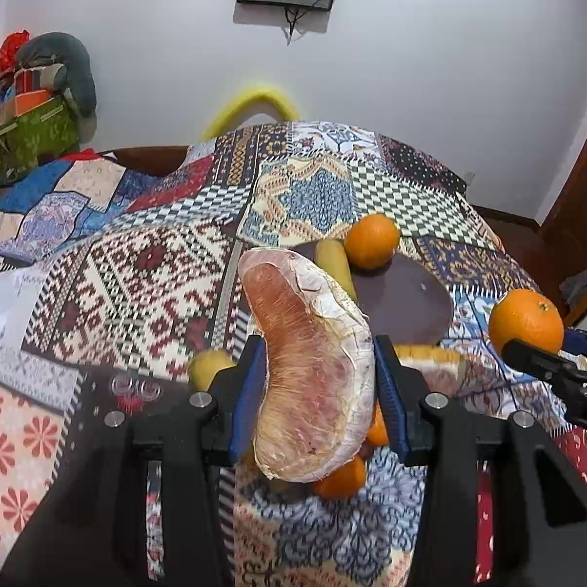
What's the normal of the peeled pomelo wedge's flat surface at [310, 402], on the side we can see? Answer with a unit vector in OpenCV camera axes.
(-0.51, -0.31, -0.80)
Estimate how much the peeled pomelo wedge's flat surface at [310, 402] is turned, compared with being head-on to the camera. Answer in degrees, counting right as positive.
-28
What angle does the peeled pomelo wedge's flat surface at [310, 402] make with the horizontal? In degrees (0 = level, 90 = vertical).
45 deg.
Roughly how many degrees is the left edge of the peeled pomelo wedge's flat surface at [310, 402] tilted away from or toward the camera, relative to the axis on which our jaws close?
Away from the camera by 27 deg.
